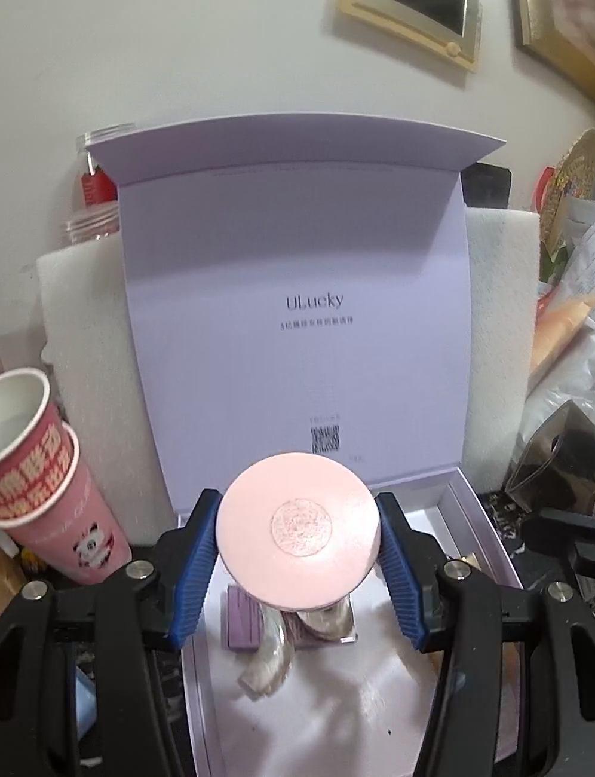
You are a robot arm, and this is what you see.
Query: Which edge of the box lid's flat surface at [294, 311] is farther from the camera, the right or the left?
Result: right
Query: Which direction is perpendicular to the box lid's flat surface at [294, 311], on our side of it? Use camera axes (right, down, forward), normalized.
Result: (0.16, 0.27, -0.95)
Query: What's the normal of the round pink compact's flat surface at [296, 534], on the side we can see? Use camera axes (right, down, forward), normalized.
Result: (0.05, -0.59, -0.81)
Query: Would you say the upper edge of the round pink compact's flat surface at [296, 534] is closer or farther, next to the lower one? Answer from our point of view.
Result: farther
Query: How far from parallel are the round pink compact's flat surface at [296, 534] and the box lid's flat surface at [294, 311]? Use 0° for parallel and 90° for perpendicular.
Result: 52 degrees
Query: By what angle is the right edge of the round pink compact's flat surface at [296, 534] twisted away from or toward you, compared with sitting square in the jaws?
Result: 2 degrees away
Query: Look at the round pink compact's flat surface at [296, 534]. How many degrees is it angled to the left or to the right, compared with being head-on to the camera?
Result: 3 degrees right
